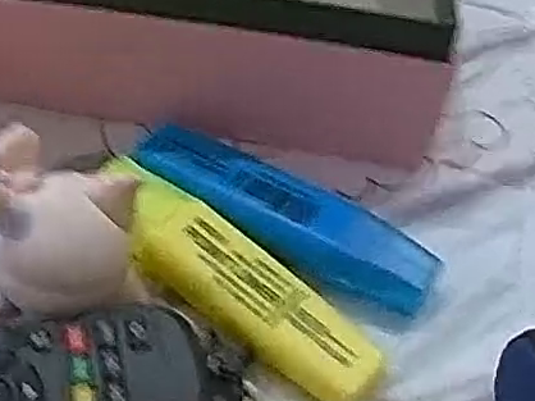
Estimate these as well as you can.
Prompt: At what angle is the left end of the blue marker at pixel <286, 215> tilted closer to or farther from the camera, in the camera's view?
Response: 16 degrees farther

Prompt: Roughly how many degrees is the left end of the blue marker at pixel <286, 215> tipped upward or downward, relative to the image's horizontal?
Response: 29 degrees up

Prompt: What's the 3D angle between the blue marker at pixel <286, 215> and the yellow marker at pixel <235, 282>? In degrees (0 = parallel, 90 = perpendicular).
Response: 9 degrees

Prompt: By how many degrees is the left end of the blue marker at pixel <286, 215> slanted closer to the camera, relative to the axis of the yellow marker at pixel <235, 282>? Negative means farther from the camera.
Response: 3

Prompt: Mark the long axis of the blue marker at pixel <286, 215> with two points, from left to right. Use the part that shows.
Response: <143, 134> and <428, 294>

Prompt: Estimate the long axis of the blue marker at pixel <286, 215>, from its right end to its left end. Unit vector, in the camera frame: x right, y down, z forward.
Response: x=-0.83, y=-0.47, z=0.30

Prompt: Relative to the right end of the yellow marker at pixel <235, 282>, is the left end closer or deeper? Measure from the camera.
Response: deeper

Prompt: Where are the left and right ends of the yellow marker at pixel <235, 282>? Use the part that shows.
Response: <104, 168> and <368, 394>

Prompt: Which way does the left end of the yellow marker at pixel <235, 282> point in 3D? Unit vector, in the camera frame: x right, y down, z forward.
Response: x=-0.74, y=-0.58, z=0.34

